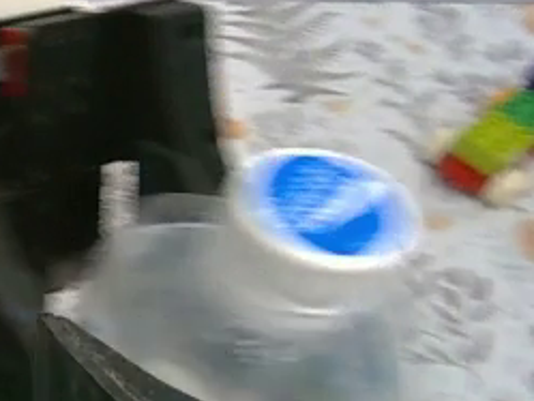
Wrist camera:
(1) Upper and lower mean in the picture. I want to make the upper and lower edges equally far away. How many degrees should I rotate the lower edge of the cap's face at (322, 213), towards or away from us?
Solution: Turn it away from us by 41°.
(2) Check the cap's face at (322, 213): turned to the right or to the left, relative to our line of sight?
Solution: To the right.
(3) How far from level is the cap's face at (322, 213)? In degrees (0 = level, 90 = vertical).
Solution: 4°.
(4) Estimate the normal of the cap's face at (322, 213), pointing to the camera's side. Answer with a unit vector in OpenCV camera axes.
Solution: x=0.18, y=-0.65, z=-0.74
